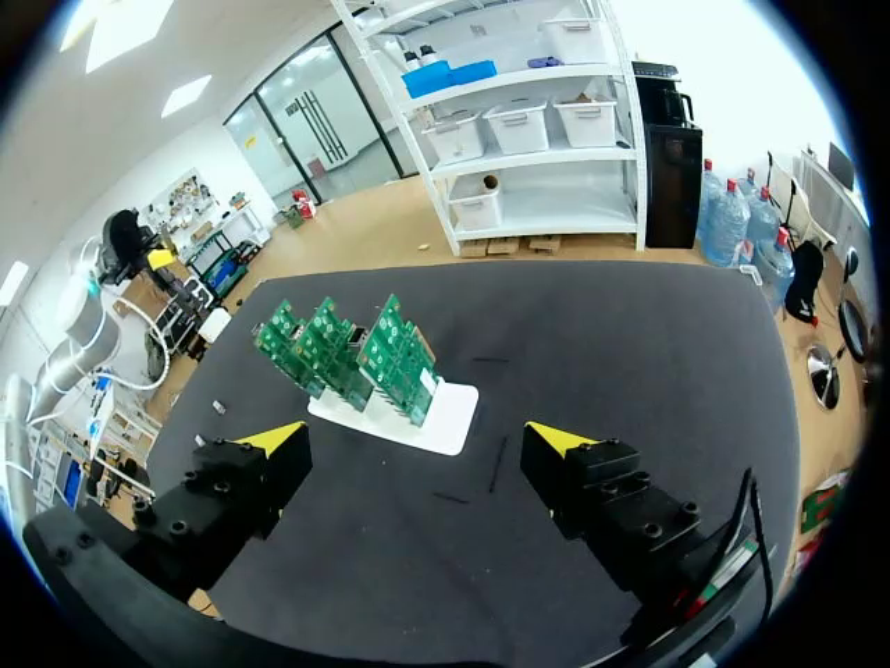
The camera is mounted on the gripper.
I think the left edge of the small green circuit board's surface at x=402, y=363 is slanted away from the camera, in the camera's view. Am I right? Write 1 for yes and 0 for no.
0

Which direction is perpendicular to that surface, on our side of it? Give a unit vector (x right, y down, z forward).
(0.90, 0.05, -0.43)

